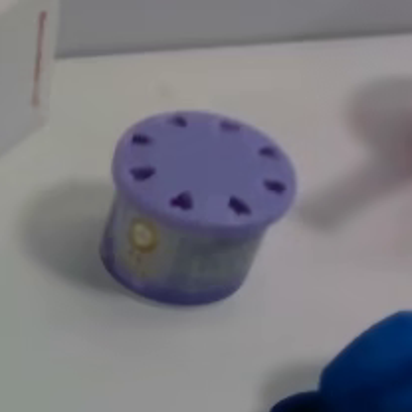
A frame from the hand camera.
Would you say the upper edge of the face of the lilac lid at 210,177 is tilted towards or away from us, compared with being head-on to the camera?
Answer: Away.
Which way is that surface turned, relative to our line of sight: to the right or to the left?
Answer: Right.
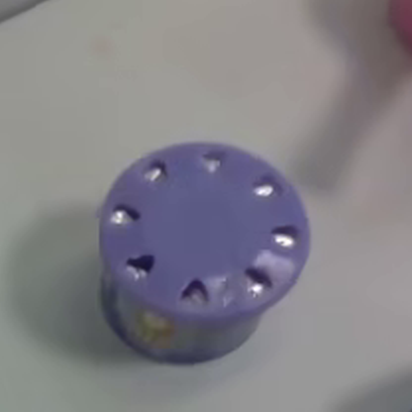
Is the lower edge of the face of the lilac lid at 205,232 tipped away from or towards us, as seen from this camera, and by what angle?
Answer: Towards by 29°.
